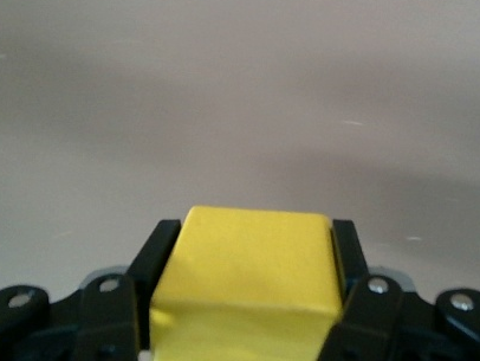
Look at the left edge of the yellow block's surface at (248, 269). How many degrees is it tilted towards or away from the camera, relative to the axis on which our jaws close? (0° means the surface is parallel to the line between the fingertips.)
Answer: Towards the camera by 2°
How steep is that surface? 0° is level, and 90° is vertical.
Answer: 89°
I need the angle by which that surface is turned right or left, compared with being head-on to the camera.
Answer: Left by 1°
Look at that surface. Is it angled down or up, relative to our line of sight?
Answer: Up
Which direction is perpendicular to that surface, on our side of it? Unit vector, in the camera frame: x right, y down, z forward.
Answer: [-0.01, -0.89, -0.45]
